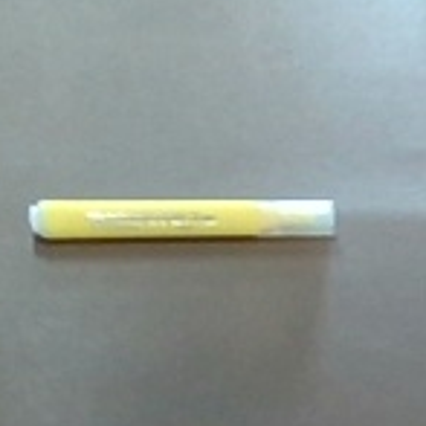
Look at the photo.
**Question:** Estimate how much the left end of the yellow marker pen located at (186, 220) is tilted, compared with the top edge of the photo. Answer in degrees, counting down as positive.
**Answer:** 0

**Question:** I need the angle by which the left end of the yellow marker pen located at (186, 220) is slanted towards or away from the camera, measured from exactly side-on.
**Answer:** 3° towards

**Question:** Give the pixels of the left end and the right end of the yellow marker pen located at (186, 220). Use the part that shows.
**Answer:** (29, 221) and (334, 220)

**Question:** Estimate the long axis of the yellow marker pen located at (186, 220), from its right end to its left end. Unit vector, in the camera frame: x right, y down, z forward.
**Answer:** x=-1.00, y=0.03, z=-0.08

